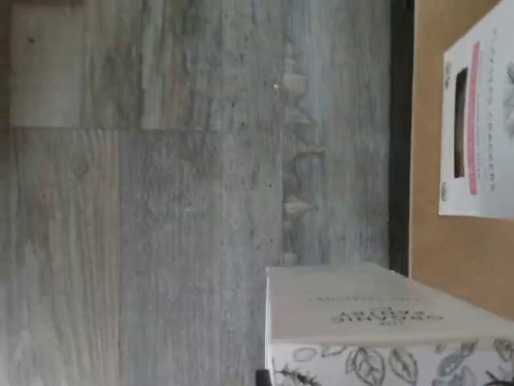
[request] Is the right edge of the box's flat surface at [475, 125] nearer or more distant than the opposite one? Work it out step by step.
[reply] Normal (right, down, forward): x=-1.00, y=-0.01, z=0.03
Result: nearer
